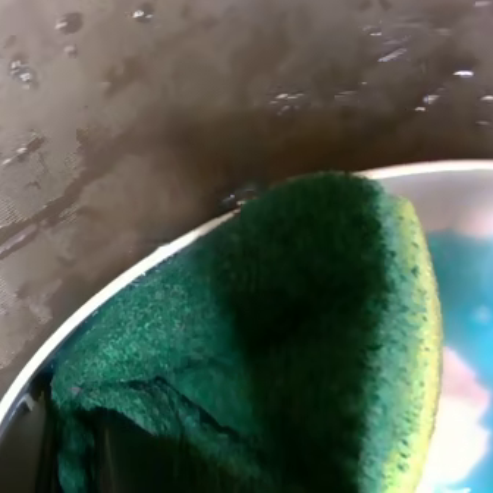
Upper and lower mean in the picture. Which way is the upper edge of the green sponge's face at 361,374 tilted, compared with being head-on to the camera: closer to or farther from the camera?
Closer
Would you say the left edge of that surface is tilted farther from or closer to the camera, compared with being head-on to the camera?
Closer
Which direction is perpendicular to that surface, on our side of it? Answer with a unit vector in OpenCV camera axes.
[0.22, 0.20, -0.96]
